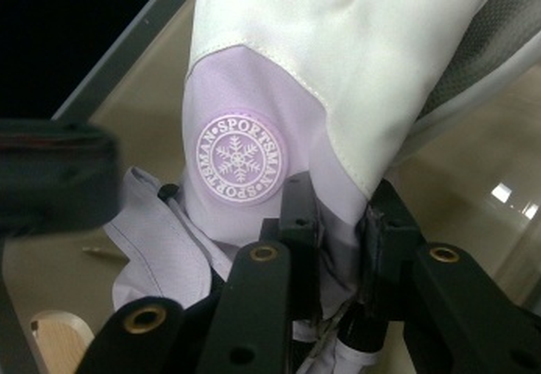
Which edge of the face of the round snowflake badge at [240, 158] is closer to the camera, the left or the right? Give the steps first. Normal (right, down, forward): [-0.17, 0.22, -0.96]
Result: Right
